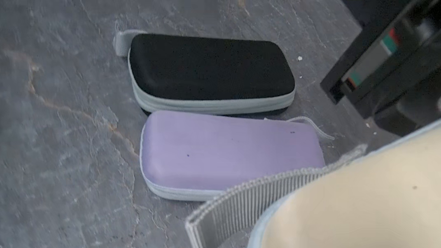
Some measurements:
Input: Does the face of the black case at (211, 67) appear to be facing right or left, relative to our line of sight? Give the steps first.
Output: Normal (right, down, forward): x=0.16, y=-0.65, z=-0.74
Result: Right.
